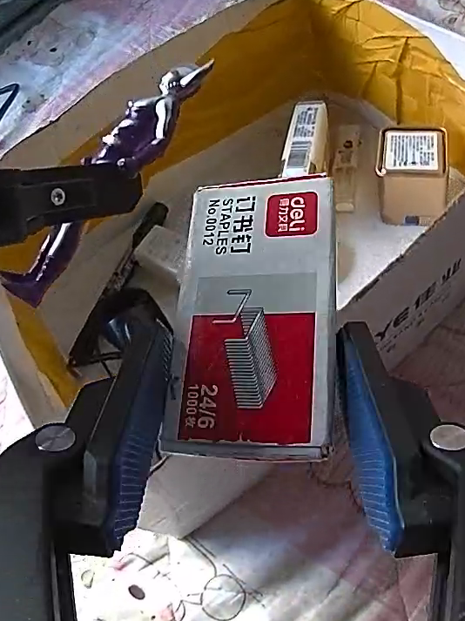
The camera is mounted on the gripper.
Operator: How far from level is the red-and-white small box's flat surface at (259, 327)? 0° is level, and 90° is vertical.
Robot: 6 deg
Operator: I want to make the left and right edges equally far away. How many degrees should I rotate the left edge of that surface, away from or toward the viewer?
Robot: turn it 16 deg toward the viewer
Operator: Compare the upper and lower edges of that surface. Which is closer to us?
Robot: lower
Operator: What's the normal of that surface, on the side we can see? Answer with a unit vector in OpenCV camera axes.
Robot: x=-0.30, y=-0.40, z=-0.87
